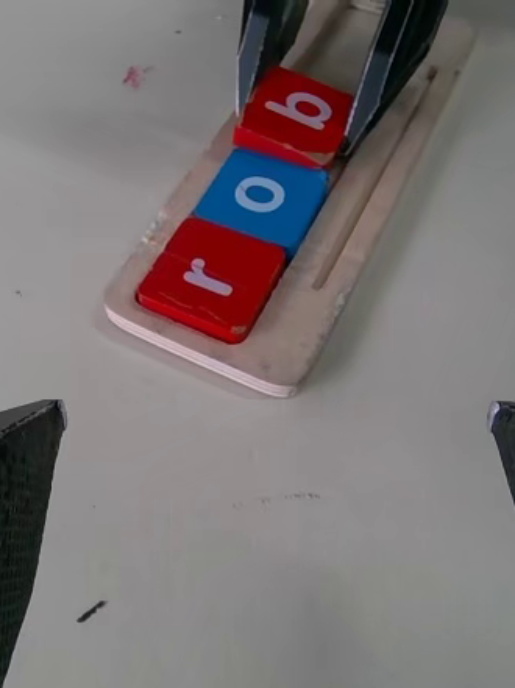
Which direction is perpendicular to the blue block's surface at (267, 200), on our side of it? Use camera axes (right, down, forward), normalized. [0.09, -0.48, -0.87]
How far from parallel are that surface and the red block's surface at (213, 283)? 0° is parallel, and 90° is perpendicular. 1 deg.
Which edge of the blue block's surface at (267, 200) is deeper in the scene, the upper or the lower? Upper.
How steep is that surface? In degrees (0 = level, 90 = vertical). 0 deg.
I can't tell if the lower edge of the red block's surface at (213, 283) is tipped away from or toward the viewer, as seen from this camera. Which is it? Toward.
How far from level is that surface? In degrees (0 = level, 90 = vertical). 1 deg.
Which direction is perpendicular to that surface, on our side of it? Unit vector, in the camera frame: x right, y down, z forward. [0.07, -0.48, -0.88]
